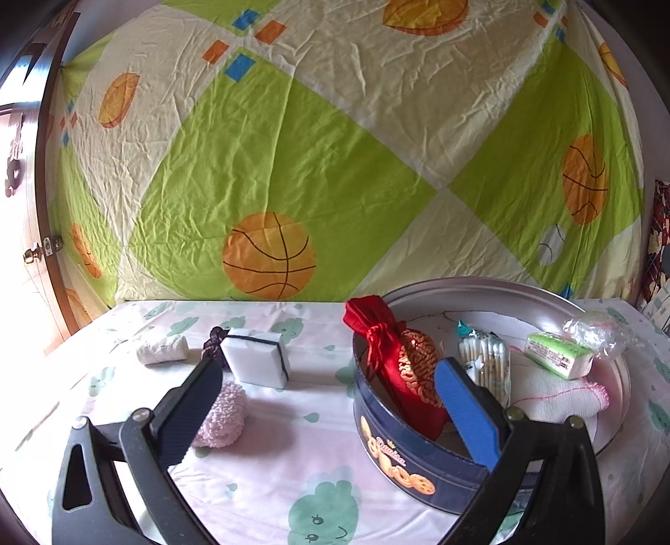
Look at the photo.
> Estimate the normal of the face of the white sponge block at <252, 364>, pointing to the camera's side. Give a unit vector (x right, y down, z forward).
x=-0.15, y=0.39, z=-0.91
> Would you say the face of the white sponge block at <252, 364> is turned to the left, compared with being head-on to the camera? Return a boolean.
true
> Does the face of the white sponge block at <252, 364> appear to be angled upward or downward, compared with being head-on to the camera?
down
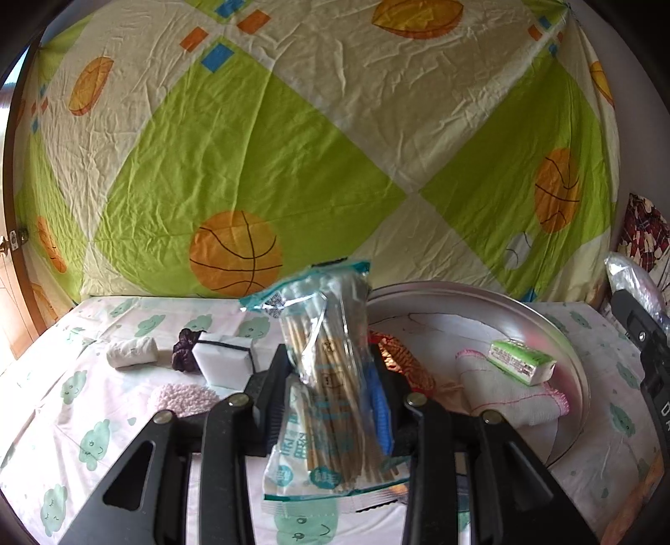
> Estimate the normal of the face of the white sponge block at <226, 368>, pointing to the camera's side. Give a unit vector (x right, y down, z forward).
x=-0.03, y=0.43, z=-0.90
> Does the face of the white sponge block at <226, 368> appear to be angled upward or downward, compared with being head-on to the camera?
down
